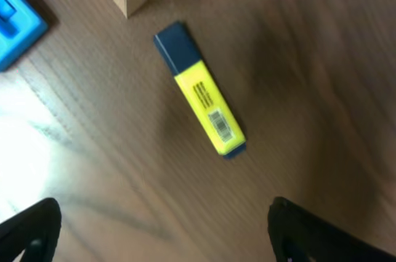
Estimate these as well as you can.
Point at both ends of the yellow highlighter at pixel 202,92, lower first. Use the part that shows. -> 236,154 and 167,28
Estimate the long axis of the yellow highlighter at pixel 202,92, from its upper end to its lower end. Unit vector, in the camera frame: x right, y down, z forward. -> (0.47, 0.82, 0.33)
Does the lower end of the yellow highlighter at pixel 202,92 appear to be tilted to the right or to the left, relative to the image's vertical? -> right
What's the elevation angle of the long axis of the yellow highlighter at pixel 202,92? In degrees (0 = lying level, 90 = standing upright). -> 1°
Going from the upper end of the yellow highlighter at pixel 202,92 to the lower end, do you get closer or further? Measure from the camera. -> further
